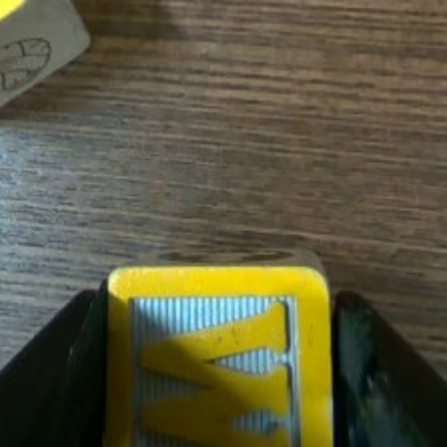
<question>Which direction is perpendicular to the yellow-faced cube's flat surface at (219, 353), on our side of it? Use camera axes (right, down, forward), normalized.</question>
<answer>x=-0.06, y=0.11, z=-0.99</answer>
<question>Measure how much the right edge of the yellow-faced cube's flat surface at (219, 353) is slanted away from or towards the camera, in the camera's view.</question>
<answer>4 deg towards</answer>
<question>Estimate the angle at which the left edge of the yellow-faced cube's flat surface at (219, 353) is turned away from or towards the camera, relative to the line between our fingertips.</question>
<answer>4 deg away</answer>
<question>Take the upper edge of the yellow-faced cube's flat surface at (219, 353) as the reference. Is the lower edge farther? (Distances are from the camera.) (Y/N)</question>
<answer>Y</answer>
